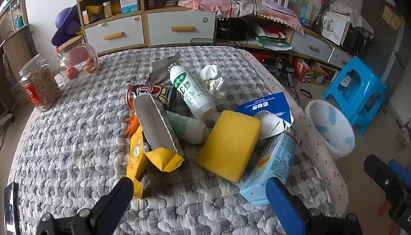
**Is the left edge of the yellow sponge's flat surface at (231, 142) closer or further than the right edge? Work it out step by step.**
Normal (right, down, forward): [-0.30, -0.50, -0.81]
Result: Further

